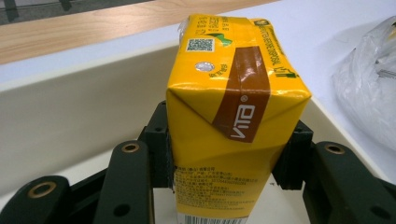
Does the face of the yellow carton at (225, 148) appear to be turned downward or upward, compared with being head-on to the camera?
down
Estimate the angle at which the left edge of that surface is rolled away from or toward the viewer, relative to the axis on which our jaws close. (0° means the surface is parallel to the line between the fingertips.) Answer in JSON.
{"direction": "away", "degrees": 2}
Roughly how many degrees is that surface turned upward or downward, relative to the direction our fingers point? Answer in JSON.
{"direction": "down", "degrees": 18}
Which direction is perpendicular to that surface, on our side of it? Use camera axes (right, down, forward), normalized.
x=-0.04, y=0.59, z=-0.81
